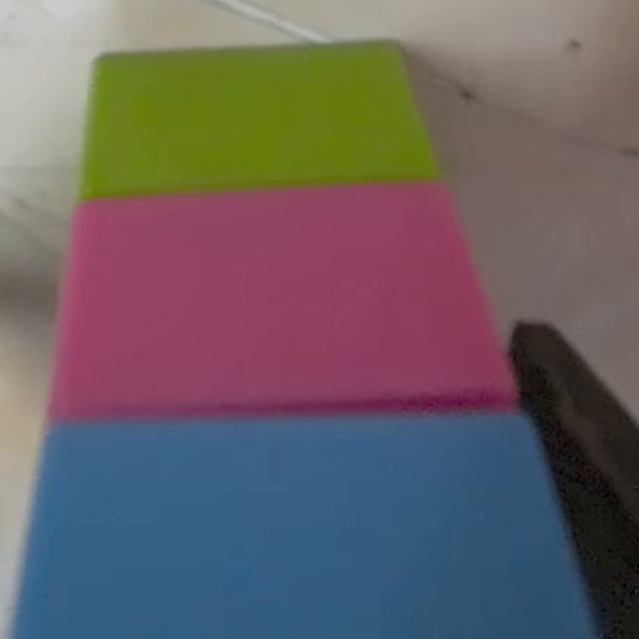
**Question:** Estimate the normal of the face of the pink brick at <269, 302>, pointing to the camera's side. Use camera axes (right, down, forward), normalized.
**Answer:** [0.05, -0.65, -0.76]

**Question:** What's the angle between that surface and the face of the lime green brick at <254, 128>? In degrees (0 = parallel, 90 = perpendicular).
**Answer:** 2 deg

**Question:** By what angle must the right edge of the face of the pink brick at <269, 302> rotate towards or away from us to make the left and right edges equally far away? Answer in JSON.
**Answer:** {"turn": "towards", "degrees": 1}

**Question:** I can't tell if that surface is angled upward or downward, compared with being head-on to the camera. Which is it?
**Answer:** up

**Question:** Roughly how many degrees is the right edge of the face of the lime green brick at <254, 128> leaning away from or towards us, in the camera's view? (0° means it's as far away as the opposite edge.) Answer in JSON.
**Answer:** {"direction": "none", "degrees": 0}

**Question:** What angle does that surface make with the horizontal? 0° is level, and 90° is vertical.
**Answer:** 89 deg

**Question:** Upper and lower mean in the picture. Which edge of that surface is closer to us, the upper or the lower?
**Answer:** the lower edge

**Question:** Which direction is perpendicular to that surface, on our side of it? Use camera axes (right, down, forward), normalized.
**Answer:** [0.04, -0.68, -0.74]

